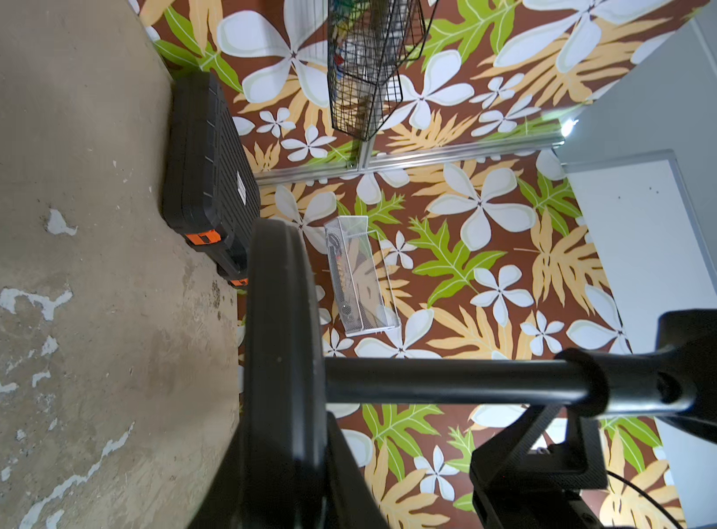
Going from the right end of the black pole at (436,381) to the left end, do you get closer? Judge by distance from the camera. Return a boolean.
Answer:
true
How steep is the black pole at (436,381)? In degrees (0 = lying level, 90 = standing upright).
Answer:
76 deg
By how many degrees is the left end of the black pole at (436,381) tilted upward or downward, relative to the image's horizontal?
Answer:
1 deg up
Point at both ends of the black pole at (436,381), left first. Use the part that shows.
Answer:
(324,378) and (590,385)
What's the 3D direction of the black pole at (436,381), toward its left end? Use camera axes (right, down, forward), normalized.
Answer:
[-0.95, -0.06, -0.31]
